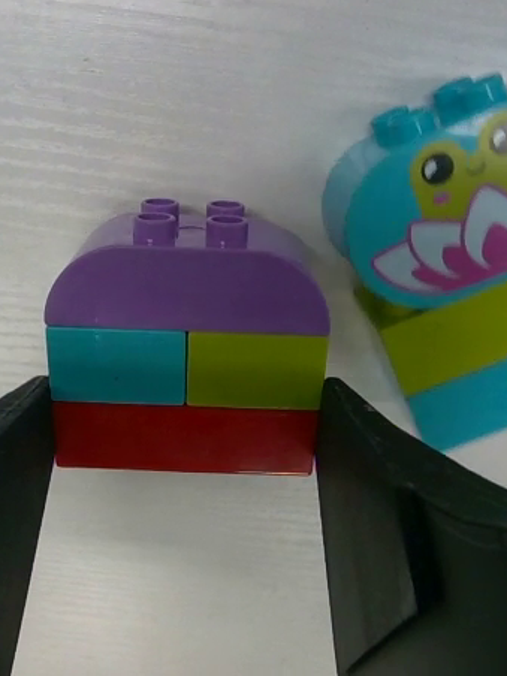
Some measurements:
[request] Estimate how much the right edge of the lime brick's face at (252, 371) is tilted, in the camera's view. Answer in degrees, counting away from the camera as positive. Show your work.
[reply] Normal (right, down, forward): (0.06, 0.40, -0.92)
Result: 3
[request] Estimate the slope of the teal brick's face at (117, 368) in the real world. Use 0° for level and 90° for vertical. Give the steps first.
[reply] Normal (right, down, forward): (0.05, 0.40, -0.92)
Up: (0.06, 0.37, -0.93)
Result: 2°
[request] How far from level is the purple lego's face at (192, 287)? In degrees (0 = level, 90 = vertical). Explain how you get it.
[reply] Normal (right, down, forward): (0.06, 0.35, -0.93)
Up: (0.06, 0.37, -0.93)
Result: 1°
